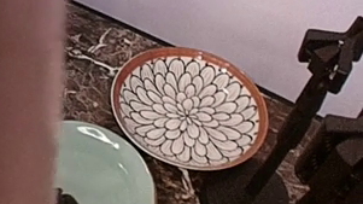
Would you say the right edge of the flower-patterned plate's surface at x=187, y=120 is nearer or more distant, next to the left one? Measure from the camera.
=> more distant
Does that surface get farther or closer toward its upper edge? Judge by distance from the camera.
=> farther
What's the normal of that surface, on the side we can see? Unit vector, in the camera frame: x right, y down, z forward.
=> (0.25, -0.68, -0.69)
